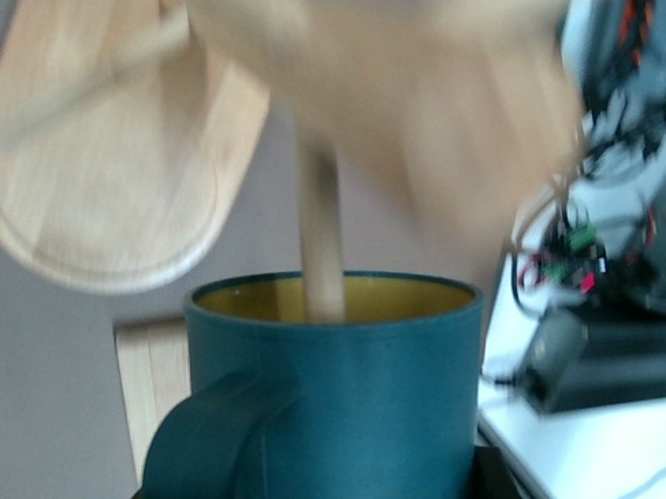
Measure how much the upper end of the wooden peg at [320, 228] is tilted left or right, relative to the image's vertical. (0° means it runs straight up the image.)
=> left by 3°
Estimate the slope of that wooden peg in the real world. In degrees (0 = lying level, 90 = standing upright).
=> 6°
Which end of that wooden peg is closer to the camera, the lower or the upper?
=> upper
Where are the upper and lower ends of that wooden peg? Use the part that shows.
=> [314, 128] and [325, 324]
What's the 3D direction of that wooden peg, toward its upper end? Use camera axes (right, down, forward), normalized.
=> [-0.04, -0.91, -0.41]
